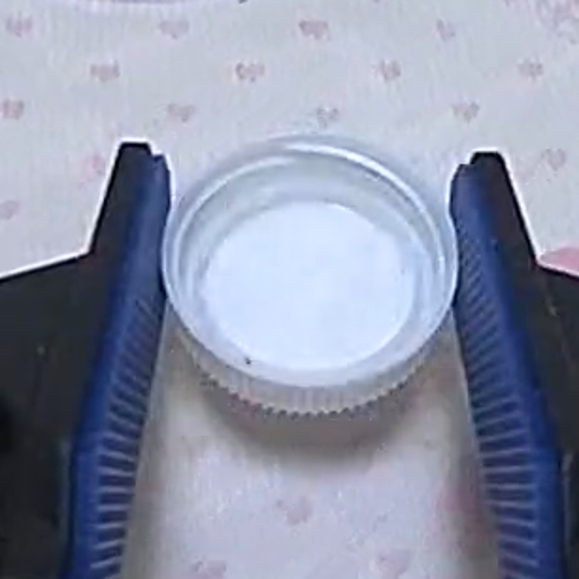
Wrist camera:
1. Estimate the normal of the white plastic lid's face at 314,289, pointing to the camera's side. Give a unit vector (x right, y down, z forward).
(-0.03, -0.43, -0.90)
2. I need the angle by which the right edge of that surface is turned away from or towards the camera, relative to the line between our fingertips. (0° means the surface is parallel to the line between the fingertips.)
2° towards.
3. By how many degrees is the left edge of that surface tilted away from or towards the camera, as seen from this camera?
1° away.
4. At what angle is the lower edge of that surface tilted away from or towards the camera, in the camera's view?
25° towards.
